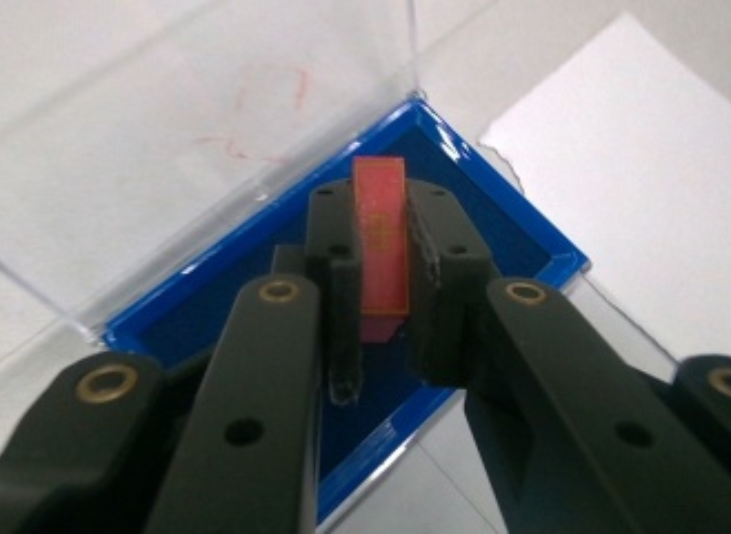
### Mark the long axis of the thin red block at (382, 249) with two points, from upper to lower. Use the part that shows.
(376, 155) and (389, 341)

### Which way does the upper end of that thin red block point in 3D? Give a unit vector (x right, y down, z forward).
[-0.06, -0.96, 0.27]

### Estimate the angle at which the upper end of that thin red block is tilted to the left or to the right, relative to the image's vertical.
left by 4 degrees

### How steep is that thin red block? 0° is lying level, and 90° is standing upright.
2 degrees

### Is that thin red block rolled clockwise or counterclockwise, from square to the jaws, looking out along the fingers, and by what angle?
CCW by 3 degrees

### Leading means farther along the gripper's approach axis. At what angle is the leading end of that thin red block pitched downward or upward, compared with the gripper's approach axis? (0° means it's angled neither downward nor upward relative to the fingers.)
up by 56 degrees

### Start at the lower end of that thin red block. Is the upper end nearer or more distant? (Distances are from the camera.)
more distant

